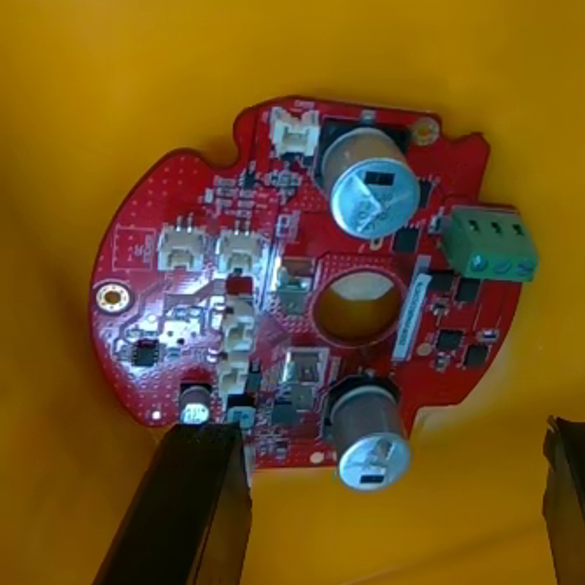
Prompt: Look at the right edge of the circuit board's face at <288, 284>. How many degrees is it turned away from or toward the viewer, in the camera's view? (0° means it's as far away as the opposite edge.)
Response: 7 degrees away

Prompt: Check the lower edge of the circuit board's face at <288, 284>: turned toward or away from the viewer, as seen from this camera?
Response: Away

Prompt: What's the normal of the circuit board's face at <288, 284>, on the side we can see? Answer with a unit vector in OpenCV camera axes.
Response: (0.11, 0.58, -0.81)

